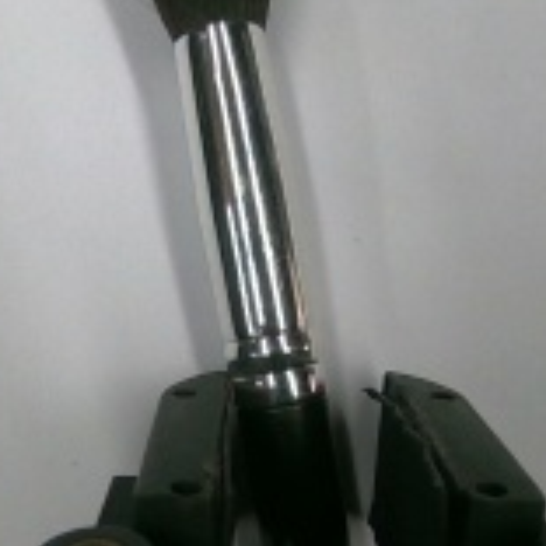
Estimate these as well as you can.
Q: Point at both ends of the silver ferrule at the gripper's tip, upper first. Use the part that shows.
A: [214, 23] and [277, 403]
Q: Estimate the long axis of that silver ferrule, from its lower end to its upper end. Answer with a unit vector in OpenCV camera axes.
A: [-0.17, -0.98, 0.14]
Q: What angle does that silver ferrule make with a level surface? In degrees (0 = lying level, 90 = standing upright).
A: 6 deg
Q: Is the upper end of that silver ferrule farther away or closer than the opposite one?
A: farther away
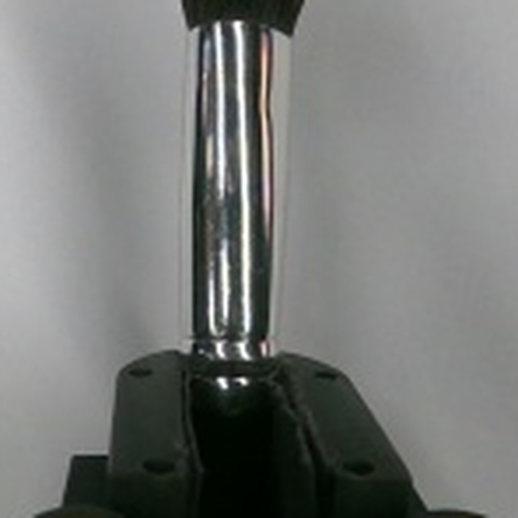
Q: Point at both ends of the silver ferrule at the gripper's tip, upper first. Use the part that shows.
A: [241, 22] and [227, 386]
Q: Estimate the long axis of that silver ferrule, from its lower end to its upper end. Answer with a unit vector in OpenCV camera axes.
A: [0.03, -1.00, -0.05]
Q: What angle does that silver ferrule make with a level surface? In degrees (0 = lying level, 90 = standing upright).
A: 10 deg
